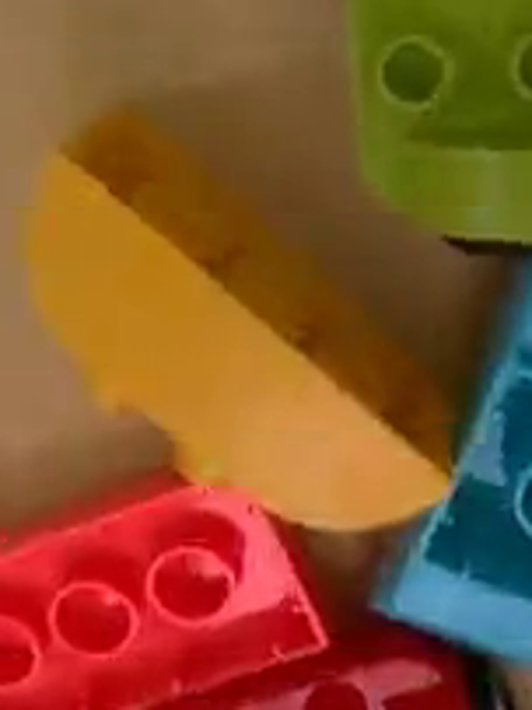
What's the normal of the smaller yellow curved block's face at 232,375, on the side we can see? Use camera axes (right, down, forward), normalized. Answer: [-0.10, 0.32, -0.94]
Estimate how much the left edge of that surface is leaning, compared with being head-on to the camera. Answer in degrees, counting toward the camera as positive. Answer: -8
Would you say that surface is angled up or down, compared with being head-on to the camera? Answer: down
